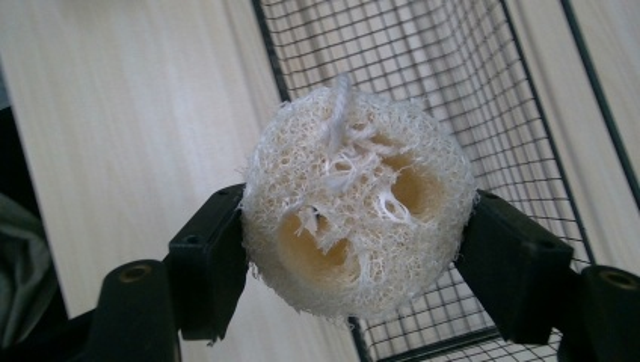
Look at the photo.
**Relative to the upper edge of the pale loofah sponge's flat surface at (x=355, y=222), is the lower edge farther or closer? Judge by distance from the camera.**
Farther

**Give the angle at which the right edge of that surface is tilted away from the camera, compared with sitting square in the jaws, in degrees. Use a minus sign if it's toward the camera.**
-1

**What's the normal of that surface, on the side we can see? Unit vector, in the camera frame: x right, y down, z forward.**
[-0.01, 0.24, -0.97]

